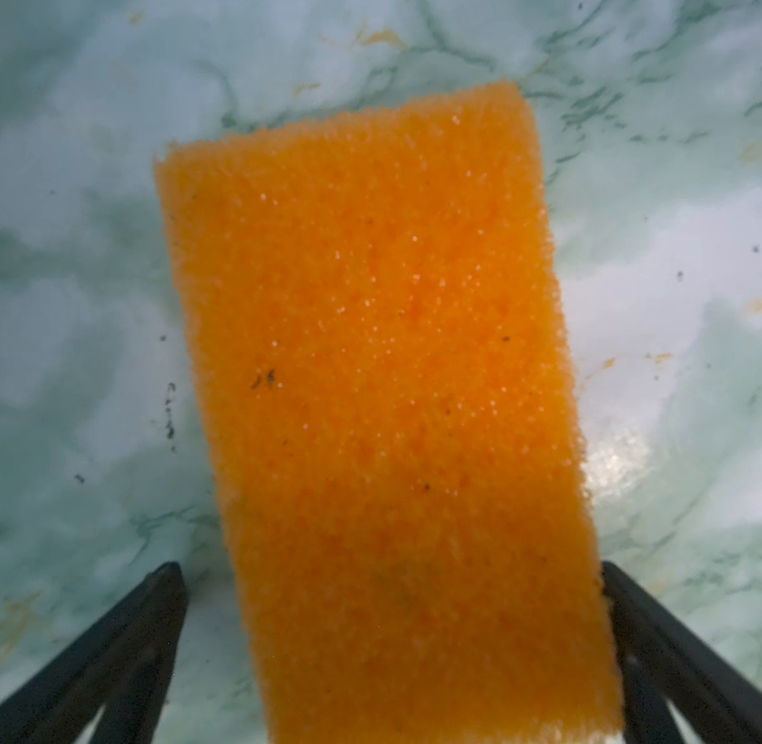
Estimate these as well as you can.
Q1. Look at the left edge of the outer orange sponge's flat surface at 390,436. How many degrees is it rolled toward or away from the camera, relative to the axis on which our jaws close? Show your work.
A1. Normal (right, down, forward): [0.00, 0.12, -0.99]
Line between the fingertips: [1.00, 0.00, 0.00]
Result: 0 degrees

